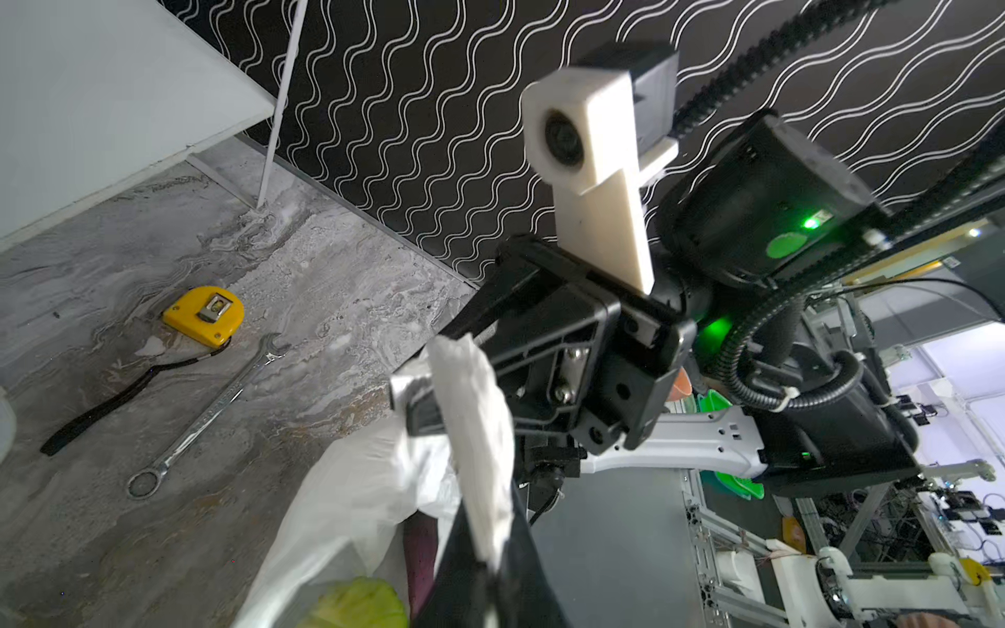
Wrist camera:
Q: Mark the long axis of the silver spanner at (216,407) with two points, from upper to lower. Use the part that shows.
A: (282,337) and (130,498)
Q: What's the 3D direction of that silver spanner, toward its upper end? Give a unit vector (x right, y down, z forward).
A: x=0.28, y=-0.67, z=0.69
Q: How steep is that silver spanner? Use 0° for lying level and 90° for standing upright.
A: 0°
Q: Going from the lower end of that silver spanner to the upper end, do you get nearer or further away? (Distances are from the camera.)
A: Further away
